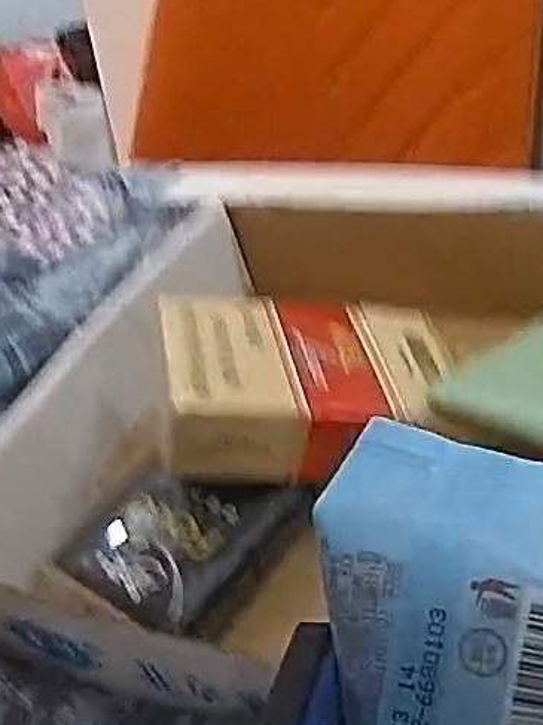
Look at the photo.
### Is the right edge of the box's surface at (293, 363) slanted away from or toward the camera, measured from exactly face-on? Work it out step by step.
Normal (right, down, forward): [0.14, -0.84, -0.52]
Result: away

